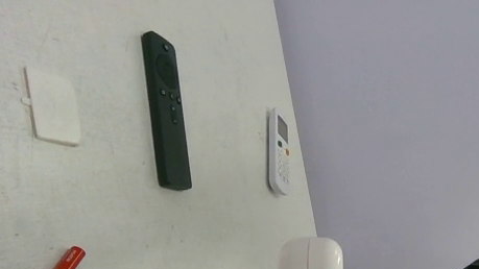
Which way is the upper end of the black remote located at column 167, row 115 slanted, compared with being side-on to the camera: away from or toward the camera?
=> away
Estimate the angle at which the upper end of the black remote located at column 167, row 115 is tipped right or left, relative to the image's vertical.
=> 7 deg left
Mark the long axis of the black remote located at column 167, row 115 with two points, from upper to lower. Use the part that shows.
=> column 156, row 31 and column 176, row 190
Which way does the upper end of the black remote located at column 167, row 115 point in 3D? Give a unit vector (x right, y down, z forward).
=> (-0.10, -0.95, 0.30)
